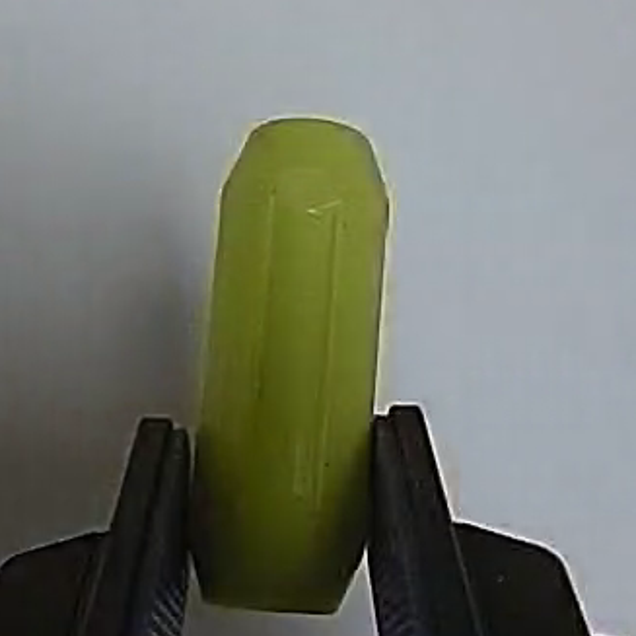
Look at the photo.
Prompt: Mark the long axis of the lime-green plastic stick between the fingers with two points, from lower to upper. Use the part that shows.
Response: <276, 610> and <309, 118>

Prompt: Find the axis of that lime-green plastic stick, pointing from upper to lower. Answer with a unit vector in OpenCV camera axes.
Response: [-0.06, 1.00, 0.00]

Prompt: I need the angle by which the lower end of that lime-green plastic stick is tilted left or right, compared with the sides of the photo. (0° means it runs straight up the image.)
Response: left by 4 deg

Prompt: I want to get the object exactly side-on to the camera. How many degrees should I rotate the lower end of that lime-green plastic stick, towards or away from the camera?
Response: turn it towards the camera by 2 deg

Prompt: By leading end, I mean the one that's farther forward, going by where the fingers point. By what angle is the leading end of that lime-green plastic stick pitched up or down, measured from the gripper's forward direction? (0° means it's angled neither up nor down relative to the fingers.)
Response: up by 68 deg

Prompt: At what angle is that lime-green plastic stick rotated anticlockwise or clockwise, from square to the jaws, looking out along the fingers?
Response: clockwise by 4 deg

